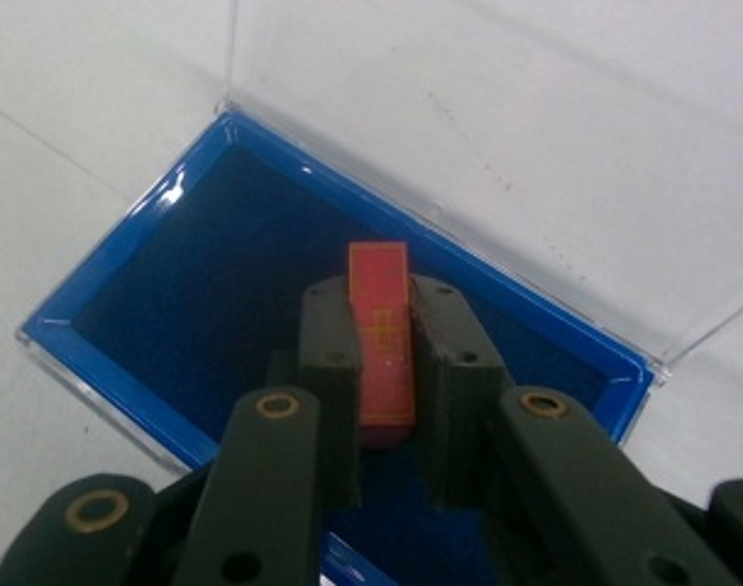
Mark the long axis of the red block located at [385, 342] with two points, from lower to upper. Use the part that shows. [392, 447] and [377, 241]
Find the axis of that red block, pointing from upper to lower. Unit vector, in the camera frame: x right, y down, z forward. x=0.06, y=0.91, z=-0.42
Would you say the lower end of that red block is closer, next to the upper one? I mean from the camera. Yes
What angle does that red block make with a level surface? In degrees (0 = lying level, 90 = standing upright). 5°
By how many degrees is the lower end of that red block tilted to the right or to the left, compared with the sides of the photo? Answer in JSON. {"direction": "right", "degrees": 4}
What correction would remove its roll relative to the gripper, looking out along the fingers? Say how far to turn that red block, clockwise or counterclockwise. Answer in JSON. {"turn": "CW", "degrees": 2}
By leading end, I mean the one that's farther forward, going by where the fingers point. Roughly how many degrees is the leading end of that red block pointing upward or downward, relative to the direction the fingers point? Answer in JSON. {"direction": "up", "degrees": 47}
